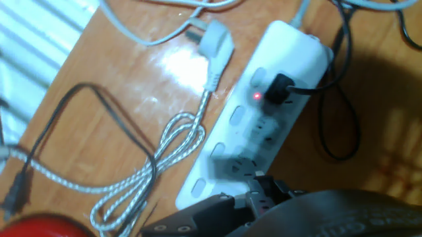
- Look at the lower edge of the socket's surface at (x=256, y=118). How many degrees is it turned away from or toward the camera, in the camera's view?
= Away from the camera by 7°
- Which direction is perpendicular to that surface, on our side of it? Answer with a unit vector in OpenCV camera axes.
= (-0.03, 0.12, -0.99)
